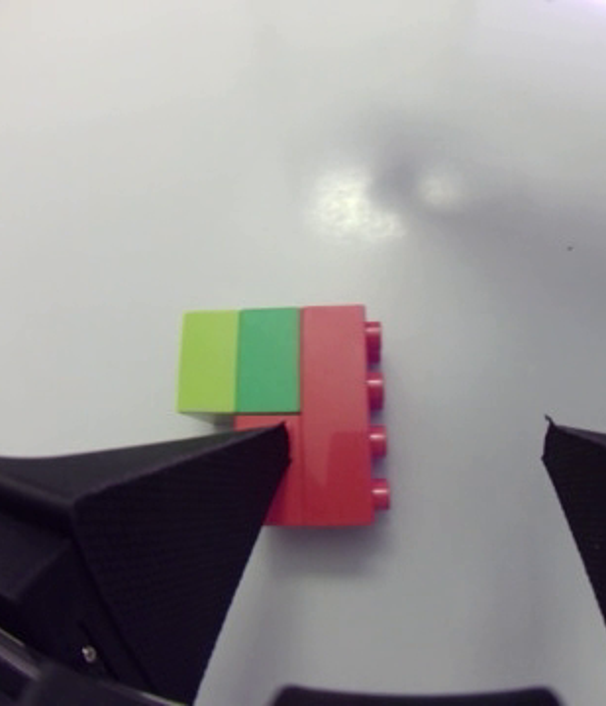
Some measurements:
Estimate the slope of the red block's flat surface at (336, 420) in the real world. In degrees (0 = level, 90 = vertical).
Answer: 2 degrees
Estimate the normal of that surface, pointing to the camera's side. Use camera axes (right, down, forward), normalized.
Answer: x=-0.12, y=-0.23, z=-0.96
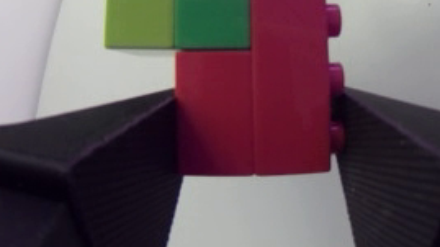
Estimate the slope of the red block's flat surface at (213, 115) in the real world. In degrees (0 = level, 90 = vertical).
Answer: 40 degrees
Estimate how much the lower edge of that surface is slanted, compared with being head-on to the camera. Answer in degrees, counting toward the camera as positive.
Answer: -8
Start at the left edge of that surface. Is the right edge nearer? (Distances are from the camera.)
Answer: Yep
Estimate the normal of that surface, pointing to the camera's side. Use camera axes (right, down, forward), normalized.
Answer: x=-0.15, y=0.15, z=-0.98
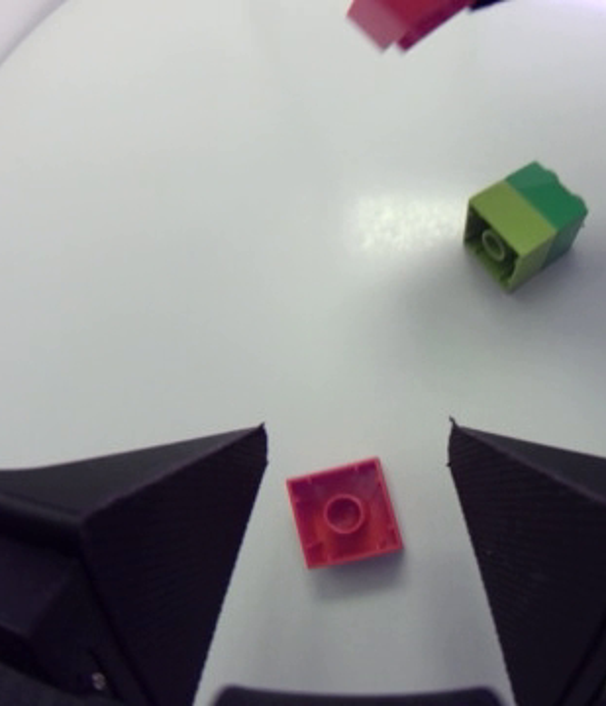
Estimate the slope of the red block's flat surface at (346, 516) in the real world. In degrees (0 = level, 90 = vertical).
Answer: 4 degrees
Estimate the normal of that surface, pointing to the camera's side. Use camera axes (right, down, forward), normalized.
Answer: x=-0.17, y=-0.31, z=-0.94
